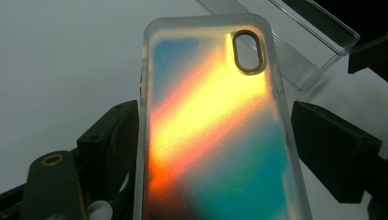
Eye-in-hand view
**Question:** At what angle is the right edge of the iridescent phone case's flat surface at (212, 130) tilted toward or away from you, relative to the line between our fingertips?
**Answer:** 3° toward me.

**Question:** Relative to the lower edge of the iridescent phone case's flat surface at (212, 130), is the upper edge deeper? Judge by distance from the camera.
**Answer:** Yes.

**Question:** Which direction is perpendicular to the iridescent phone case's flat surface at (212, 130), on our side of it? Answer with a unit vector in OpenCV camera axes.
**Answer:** x=-0.04, y=-0.27, z=-0.96

